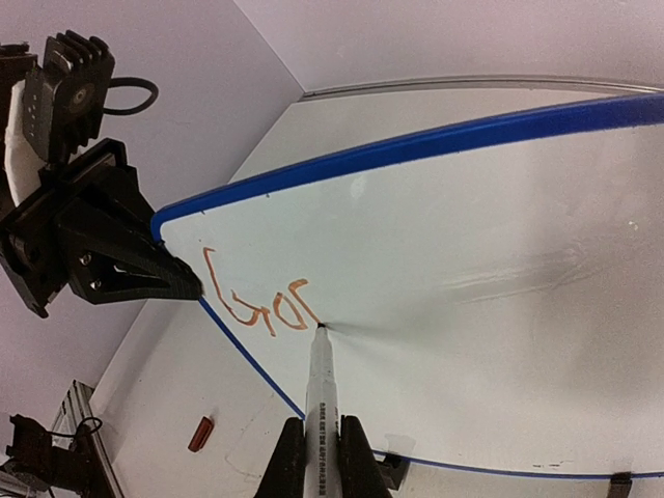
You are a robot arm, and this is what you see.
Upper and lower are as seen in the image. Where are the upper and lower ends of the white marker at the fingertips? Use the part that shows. (x=321, y=324) and (x=323, y=497)
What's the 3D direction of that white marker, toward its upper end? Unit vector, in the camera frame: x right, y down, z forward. x=-0.03, y=-0.27, z=0.96
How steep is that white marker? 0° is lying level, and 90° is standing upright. 29 degrees
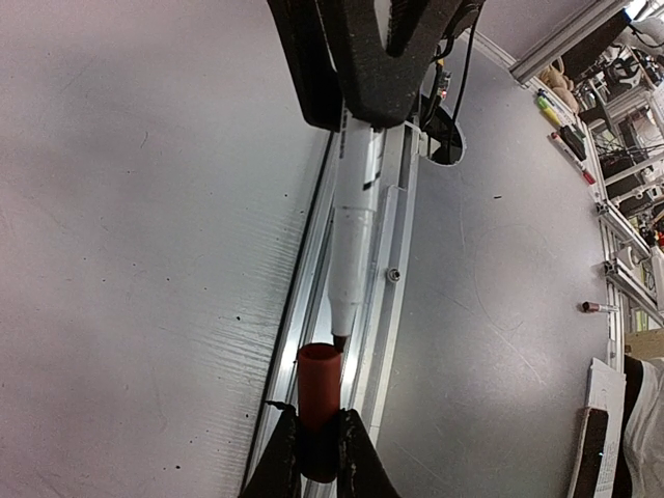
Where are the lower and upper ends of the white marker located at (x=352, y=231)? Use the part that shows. (x=340, y=350) and (x=362, y=111)
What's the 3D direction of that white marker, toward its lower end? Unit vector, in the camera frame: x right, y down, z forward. x=-0.09, y=0.98, z=0.16
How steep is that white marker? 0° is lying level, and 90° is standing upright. 27 degrees
